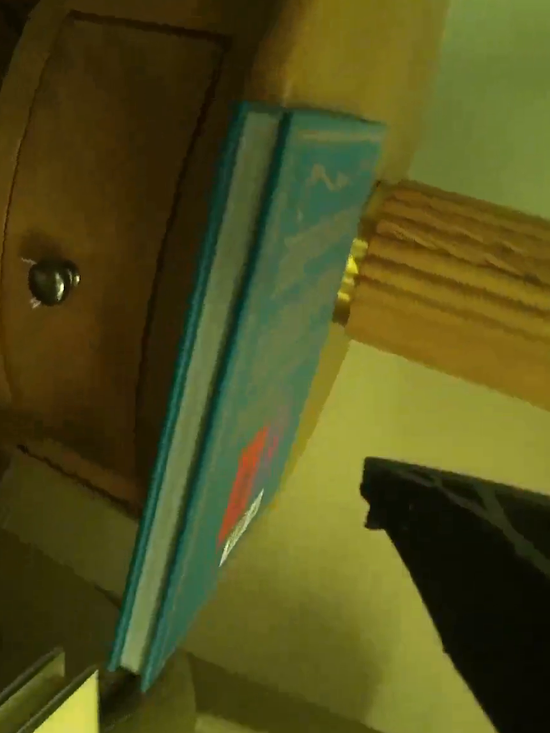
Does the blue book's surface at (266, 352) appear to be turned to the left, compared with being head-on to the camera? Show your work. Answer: Normal (right, down, forward): (0.92, 0.35, -0.20)
Result: no
